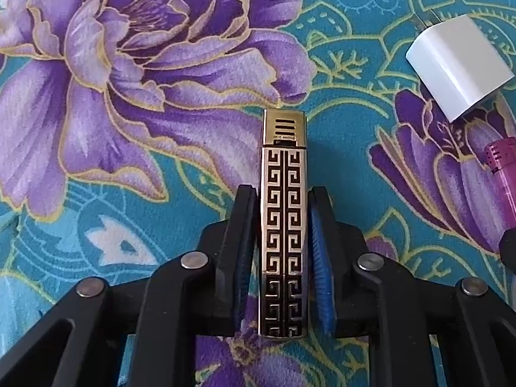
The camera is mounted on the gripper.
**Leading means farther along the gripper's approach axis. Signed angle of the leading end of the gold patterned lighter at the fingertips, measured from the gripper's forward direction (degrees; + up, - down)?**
51

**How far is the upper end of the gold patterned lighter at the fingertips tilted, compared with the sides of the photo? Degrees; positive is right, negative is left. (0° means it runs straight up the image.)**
0

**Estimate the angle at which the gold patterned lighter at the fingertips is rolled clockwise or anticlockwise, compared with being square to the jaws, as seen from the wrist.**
0°

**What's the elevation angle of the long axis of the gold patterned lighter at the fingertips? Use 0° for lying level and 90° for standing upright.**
6°

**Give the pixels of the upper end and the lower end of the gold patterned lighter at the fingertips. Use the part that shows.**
(x=283, y=108) and (x=283, y=338)

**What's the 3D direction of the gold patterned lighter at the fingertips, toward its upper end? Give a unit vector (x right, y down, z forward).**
[0.02, -0.99, 0.15]

